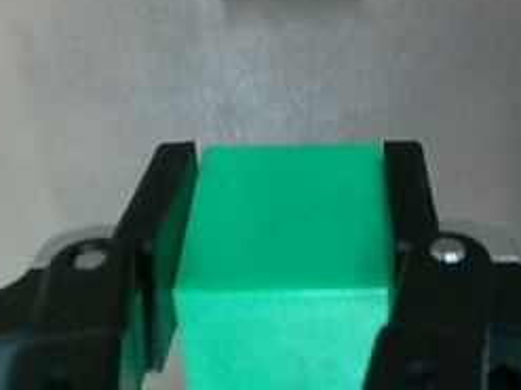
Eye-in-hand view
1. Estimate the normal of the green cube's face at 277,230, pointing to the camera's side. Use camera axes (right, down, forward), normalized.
(-0.08, -0.73, -0.68)
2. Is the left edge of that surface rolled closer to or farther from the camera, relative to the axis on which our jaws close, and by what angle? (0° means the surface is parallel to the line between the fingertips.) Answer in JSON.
{"direction": "farther", "degrees": 1}
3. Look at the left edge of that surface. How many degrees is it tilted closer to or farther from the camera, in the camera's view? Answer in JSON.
{"direction": "farther", "degrees": 6}
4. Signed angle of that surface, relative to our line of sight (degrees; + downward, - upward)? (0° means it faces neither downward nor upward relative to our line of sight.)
-45
